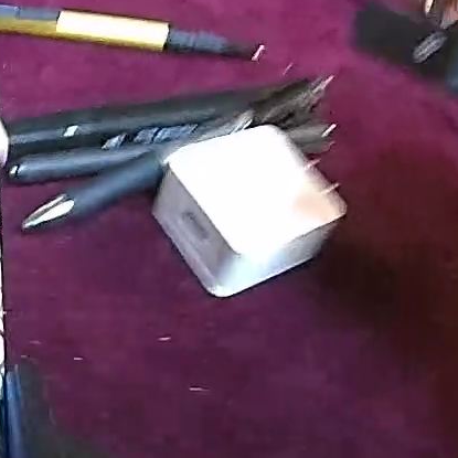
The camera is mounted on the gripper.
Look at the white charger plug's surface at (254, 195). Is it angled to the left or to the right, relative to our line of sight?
Right.
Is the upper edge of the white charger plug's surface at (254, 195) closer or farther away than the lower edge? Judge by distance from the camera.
Farther away.
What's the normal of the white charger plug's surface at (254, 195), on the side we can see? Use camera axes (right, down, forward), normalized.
(0.37, -0.61, -0.70)
